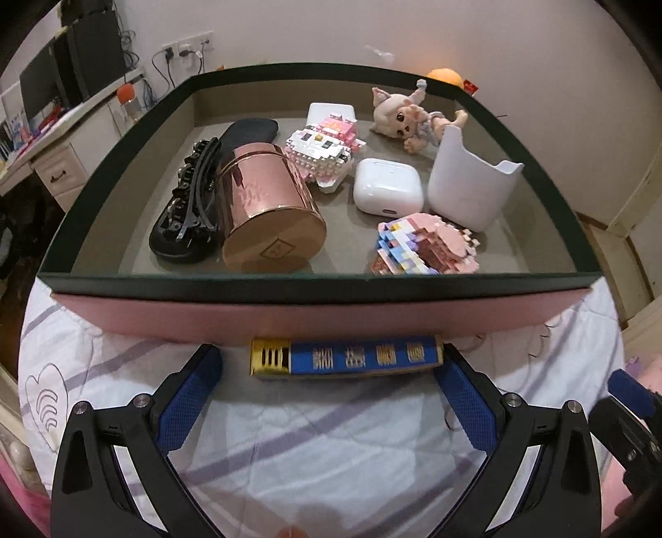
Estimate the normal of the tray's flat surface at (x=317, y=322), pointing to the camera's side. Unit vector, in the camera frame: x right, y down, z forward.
x=0.05, y=0.83, z=-0.55
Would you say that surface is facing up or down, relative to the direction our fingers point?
down
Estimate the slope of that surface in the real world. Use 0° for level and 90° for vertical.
87 degrees
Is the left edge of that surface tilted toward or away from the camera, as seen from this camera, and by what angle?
3 degrees toward the camera
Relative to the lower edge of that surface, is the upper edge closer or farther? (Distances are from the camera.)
closer
